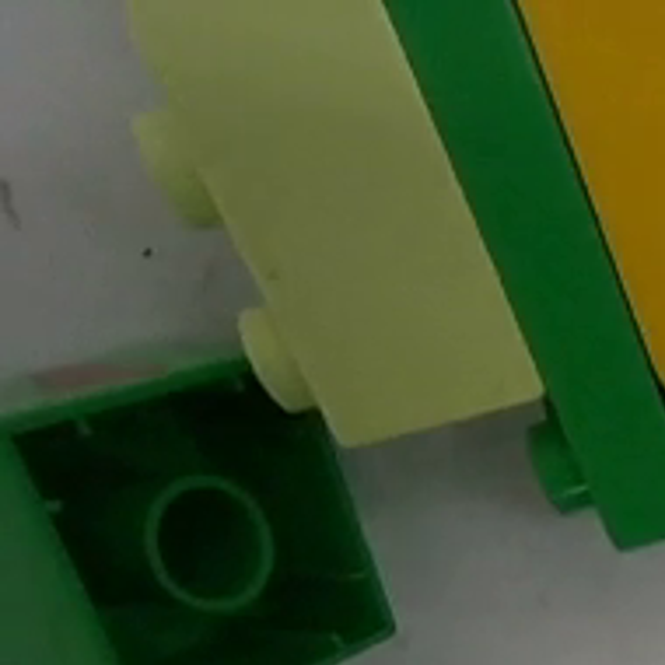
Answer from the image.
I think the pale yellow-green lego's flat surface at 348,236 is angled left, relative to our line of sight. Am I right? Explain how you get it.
Normal (right, down, forward): (-0.22, 0.19, -0.96)
Result: yes
